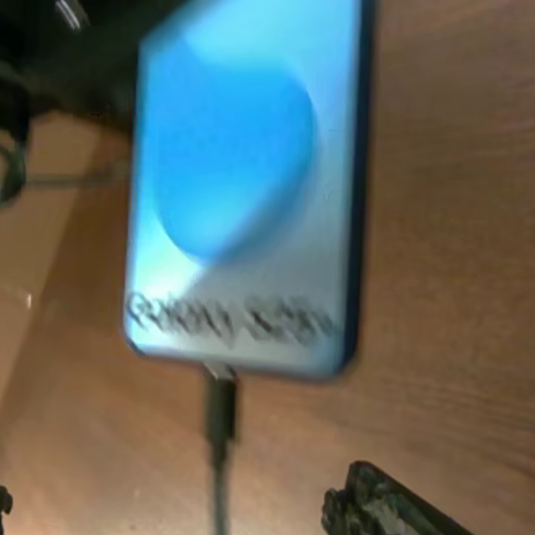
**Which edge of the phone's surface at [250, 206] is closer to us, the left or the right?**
right

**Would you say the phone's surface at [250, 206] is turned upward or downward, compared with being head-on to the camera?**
up

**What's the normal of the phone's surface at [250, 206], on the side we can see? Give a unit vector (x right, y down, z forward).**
(-0.56, -0.09, -0.83)

